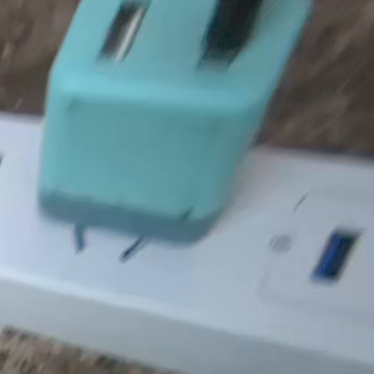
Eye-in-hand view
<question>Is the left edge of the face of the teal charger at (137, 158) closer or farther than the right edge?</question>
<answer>Farther.</answer>
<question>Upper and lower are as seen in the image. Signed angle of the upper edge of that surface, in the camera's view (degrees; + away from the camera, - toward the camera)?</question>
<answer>-52</answer>
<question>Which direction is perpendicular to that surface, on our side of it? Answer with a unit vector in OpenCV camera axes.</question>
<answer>[-0.26, 0.77, -0.58]</answer>
